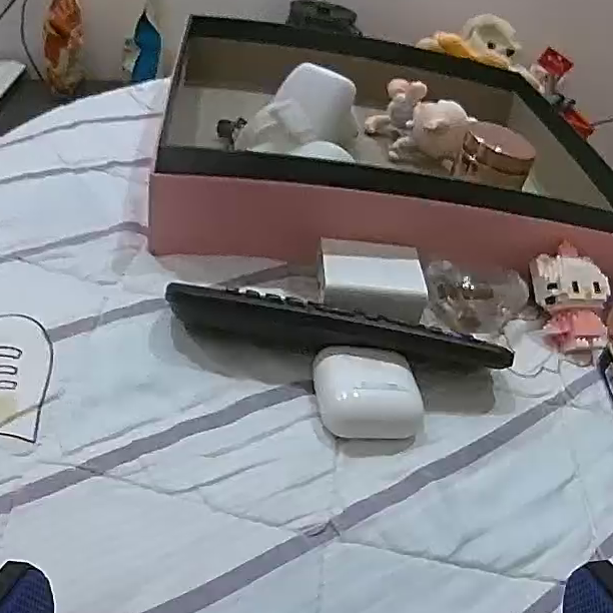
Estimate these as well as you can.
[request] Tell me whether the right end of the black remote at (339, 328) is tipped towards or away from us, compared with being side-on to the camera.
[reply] Away from us.
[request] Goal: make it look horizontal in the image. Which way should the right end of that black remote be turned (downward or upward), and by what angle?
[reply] Turn it 10° upward.
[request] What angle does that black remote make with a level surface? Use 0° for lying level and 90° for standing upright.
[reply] 1°.
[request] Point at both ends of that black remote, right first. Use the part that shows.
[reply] (513, 360) and (164, 301)
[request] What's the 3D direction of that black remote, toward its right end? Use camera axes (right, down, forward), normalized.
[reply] (0.98, 0.16, 0.11)
